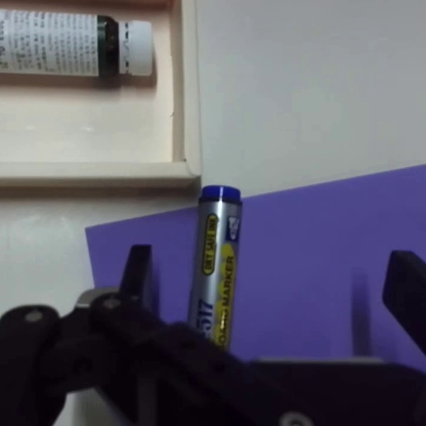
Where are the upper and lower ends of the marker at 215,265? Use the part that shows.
223,185 and 207,347
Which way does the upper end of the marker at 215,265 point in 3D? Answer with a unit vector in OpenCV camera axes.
x=0.10, y=-0.98, z=0.17
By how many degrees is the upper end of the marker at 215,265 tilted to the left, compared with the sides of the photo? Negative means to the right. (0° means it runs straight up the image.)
-6
